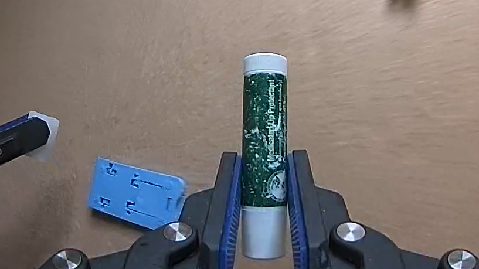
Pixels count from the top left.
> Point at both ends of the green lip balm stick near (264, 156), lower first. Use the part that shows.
(262, 260) and (267, 52)
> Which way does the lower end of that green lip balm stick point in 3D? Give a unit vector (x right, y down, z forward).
[-0.04, 0.98, -0.18]
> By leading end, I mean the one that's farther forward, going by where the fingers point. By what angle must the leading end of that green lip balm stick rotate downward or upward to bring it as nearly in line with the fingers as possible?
Turn it downward by 54°.
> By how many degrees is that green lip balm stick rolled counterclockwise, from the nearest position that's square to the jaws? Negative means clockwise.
-2
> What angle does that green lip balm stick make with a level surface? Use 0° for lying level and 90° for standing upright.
3°.
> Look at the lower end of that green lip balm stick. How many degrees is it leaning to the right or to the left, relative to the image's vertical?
To the left by 1°.
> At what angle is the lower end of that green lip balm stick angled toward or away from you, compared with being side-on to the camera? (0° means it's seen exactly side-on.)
Toward me by 7°.
